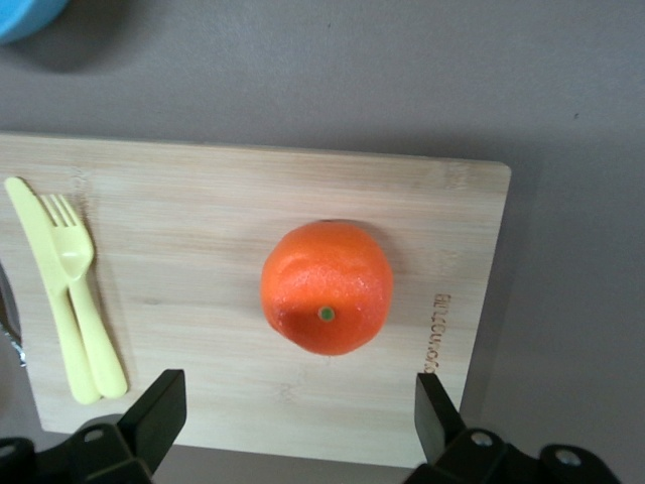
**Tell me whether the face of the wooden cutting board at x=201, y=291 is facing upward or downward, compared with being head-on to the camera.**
down

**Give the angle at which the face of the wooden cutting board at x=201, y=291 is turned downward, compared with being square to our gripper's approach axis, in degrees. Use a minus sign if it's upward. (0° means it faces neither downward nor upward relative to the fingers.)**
15

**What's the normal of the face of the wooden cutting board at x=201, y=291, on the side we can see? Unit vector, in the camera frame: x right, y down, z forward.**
[-0.07, 0.34, -0.94]

